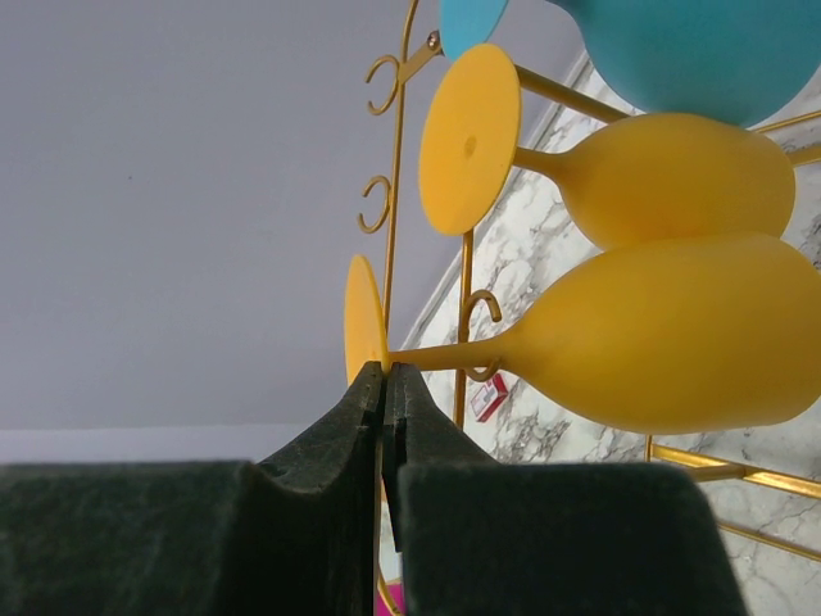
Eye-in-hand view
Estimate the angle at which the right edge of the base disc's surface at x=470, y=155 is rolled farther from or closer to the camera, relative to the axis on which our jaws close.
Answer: 65° closer
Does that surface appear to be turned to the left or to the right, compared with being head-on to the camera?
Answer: left
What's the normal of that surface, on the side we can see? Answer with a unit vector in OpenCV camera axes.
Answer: x=-0.90, y=-0.05, z=-0.43
